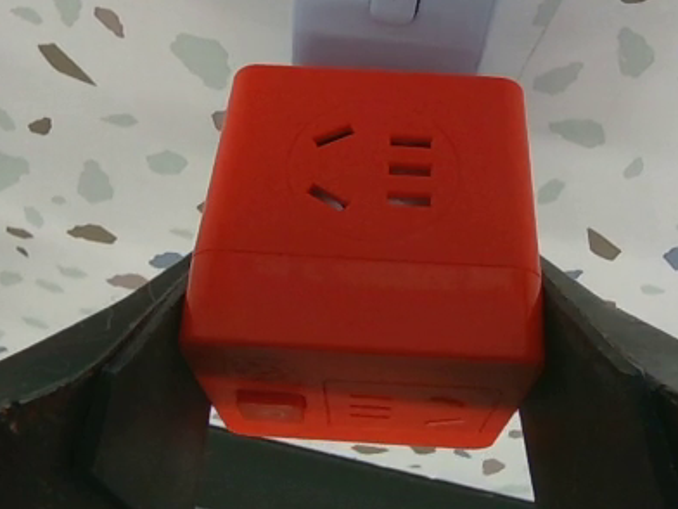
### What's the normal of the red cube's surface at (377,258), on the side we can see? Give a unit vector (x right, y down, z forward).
(-0.01, -0.39, -0.92)

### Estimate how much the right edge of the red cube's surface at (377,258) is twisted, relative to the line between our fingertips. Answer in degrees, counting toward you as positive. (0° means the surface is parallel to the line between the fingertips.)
-2

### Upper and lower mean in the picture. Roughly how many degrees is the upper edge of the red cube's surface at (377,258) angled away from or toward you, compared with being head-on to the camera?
Away by 23 degrees.

